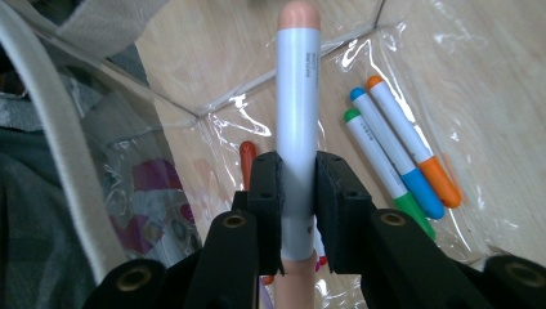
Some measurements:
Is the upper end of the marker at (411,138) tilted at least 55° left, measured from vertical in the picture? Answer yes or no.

No.

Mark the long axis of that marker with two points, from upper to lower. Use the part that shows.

(370,77) and (456,206)

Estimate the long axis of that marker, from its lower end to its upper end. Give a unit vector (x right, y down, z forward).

(-0.49, -0.86, 0.16)

